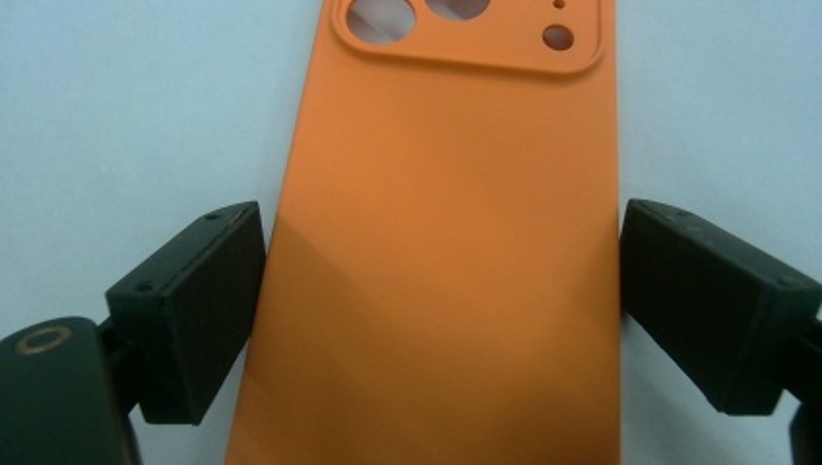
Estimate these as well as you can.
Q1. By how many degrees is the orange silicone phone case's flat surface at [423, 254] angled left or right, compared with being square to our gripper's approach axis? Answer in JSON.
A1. {"direction": "right", "degrees": 1}

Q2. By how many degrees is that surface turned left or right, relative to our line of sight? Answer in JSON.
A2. {"direction": "right", "degrees": 3}

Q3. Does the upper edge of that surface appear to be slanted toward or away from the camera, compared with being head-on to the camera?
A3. away

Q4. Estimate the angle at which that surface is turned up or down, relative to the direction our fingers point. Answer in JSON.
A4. {"direction": "up", "degrees": 33}

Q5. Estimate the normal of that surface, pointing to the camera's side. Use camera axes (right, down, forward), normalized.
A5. [0.02, -0.25, -0.97]

